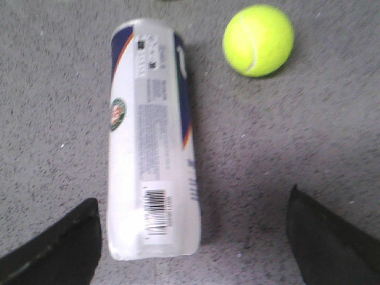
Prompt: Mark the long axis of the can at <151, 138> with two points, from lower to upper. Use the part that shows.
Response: <151, 258> and <151, 19>

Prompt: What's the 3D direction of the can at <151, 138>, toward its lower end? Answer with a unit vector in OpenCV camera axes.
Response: (0.05, 0.95, -0.32)

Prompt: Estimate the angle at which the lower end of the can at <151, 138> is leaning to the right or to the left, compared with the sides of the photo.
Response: 0°.

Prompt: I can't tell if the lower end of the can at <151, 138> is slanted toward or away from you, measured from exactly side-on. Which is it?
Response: Toward me.

